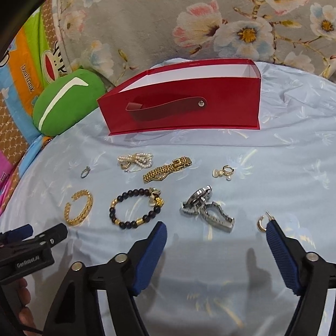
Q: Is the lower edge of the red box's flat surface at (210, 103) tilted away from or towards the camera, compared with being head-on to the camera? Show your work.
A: Normal (right, down, forward): [-0.21, 0.71, -0.68]
Result: away
